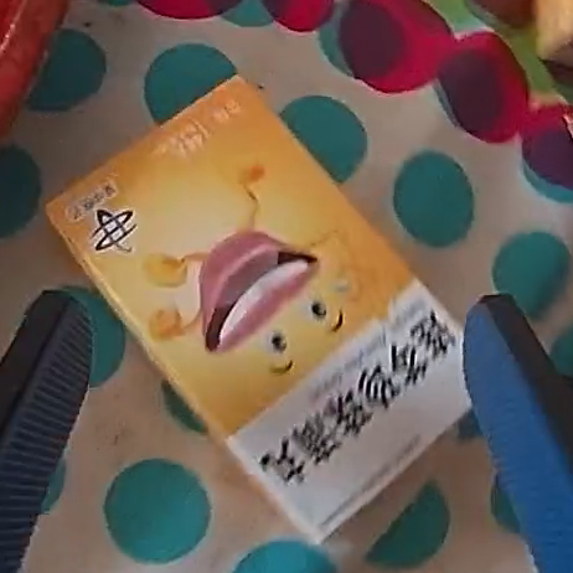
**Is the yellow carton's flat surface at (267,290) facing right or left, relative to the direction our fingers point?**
Right

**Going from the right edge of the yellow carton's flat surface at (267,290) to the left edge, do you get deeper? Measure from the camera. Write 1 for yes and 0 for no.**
0

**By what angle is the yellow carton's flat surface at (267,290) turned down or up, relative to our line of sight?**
6 degrees up

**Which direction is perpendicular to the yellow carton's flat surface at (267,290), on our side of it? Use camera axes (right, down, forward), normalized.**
x=0.20, y=-0.12, z=-0.97

